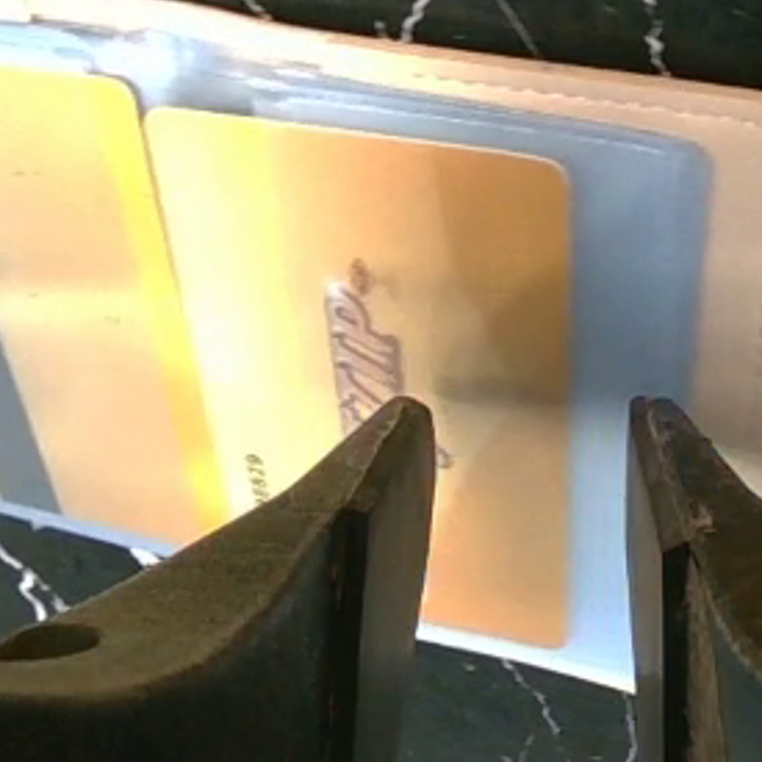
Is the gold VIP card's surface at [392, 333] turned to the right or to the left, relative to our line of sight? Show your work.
Normal (right, down, forward): x=-0.43, y=0.56, z=-0.70
Result: to the left

